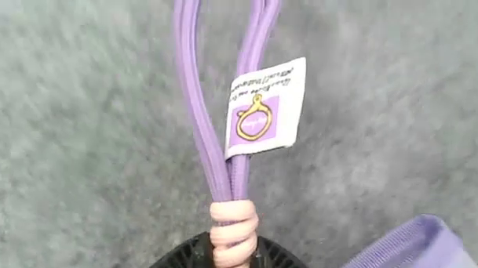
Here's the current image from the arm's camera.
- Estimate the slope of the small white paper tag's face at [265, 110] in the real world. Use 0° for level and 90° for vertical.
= 33°
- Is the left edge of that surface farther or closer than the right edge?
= Farther
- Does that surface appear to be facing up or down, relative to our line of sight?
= Up
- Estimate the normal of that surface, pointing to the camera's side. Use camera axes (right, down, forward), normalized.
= x=-0.50, y=-0.24, z=-0.83
